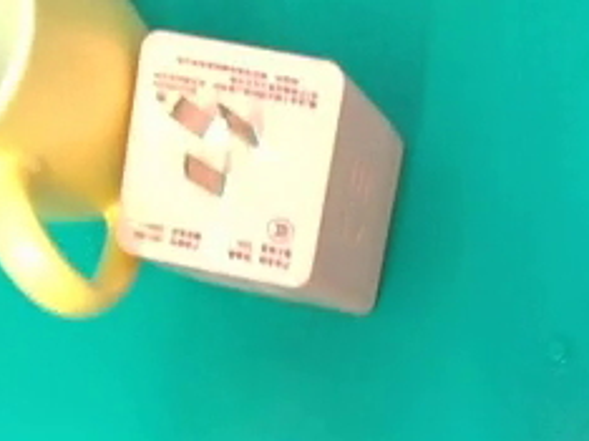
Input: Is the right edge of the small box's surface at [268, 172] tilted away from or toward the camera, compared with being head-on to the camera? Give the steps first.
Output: Normal (right, down, forward): (-0.32, -0.16, -0.94)
Result: toward the camera
